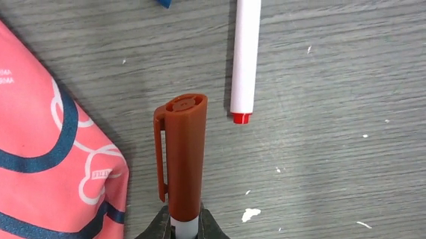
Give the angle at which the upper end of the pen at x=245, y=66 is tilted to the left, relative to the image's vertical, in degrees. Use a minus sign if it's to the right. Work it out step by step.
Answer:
Ends: upper x=250, y=0; lower x=240, y=123
Result: -5
